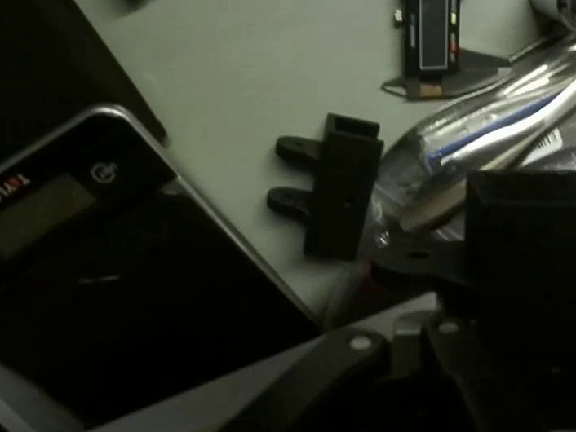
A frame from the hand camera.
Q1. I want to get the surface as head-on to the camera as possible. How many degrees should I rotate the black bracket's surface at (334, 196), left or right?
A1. turn it right by 16 deg

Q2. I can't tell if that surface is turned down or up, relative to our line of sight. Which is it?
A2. down

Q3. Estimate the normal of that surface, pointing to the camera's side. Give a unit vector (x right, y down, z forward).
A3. [-0.32, 0.36, -0.87]

